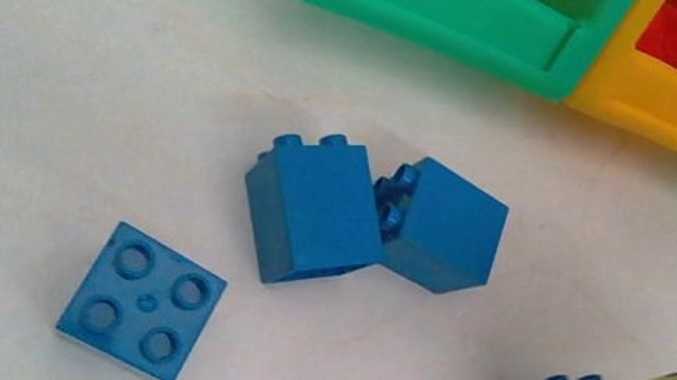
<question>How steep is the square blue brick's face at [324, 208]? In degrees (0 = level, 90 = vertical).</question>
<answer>1 degree</answer>
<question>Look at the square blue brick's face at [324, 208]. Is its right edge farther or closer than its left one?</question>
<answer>farther</answer>
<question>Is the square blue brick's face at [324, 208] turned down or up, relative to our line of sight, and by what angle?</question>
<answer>up by 15 degrees</answer>
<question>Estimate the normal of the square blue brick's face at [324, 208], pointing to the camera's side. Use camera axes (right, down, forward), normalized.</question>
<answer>(0.41, -0.27, -0.87)</answer>
